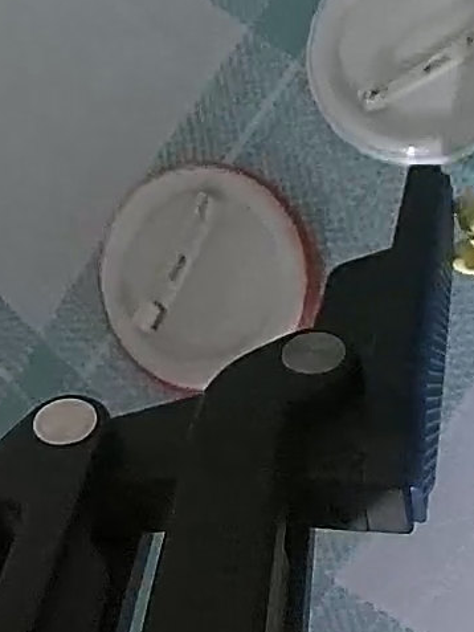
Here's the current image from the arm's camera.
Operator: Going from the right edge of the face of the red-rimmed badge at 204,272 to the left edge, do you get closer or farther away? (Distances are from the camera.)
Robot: farther away
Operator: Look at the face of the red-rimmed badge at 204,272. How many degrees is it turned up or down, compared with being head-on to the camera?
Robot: up by 4 degrees
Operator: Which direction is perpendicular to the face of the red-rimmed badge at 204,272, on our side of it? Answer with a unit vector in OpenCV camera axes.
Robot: (-0.36, -0.02, -0.93)
